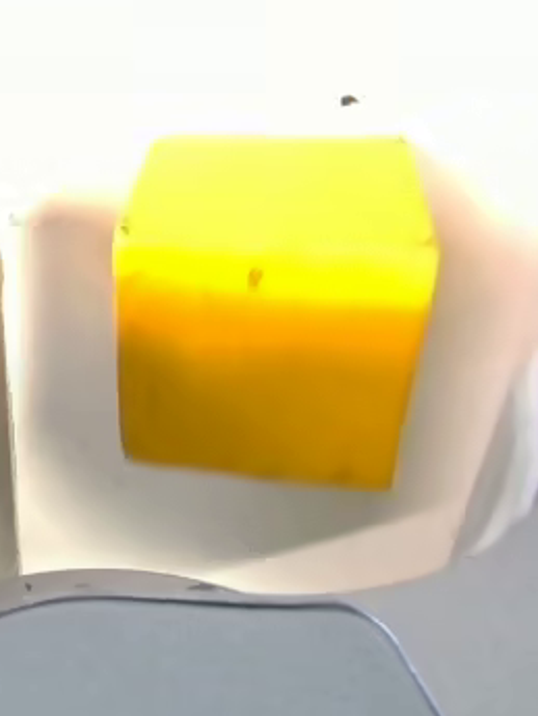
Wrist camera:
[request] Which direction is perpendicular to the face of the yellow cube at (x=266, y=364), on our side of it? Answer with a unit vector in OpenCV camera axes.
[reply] x=-0.04, y=0.53, z=-0.85
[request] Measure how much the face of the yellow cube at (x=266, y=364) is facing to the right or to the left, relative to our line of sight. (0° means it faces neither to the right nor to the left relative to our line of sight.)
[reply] 3 deg to the left
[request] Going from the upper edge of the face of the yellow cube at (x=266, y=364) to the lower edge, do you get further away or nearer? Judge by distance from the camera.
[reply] further away
